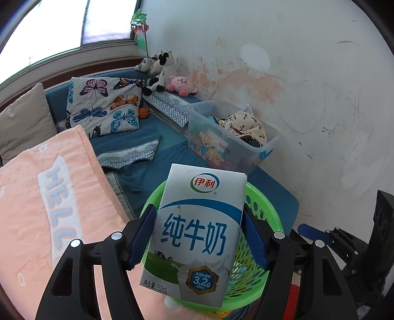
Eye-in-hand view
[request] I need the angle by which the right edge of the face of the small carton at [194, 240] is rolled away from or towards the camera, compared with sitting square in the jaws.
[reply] 8° towards the camera
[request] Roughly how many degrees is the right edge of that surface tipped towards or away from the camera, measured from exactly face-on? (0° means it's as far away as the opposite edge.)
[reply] 7° towards the camera
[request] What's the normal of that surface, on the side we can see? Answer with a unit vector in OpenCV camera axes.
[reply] (-0.11, -0.57, -0.81)
